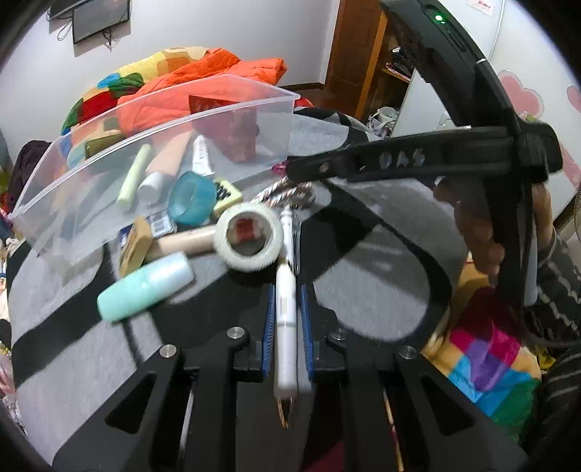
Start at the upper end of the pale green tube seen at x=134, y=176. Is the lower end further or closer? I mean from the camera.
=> Further
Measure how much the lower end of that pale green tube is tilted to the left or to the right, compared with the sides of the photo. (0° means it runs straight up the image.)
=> 24 degrees left
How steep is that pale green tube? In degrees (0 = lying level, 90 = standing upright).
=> 45 degrees
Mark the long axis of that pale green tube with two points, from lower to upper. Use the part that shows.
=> x=120, y=209 and x=150, y=144
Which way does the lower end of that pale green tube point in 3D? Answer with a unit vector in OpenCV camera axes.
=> (-0.63, 0.73, 0.26)
